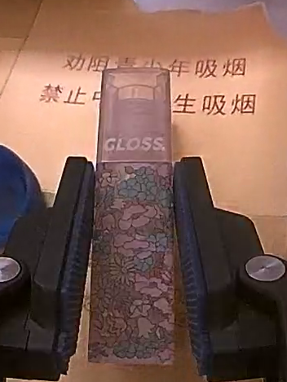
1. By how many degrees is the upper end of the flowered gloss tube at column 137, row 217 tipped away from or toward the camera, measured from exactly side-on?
away by 20°
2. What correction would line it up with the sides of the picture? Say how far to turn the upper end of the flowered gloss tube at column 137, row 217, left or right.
0°
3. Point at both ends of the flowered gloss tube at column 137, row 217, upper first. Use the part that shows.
column 138, row 67 and column 136, row 366
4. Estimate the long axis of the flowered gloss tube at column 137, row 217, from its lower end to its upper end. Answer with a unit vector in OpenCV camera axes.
x=0.00, y=-0.93, z=0.36
